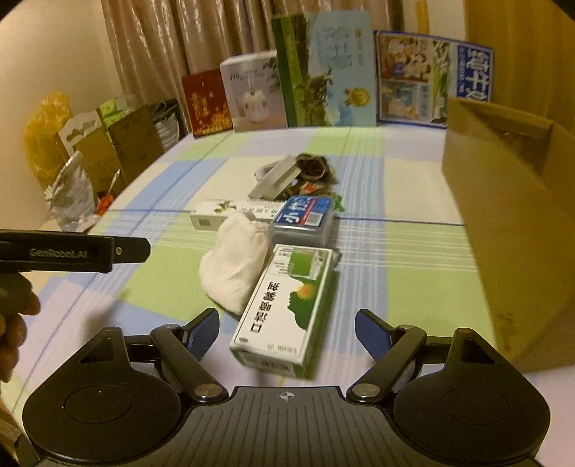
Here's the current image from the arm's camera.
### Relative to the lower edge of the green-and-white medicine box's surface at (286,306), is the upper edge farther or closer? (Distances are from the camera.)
Farther.

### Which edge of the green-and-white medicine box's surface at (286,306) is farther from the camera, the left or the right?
Left.

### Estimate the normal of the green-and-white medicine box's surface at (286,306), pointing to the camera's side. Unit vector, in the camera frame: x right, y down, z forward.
(-0.11, -0.77, -0.62)

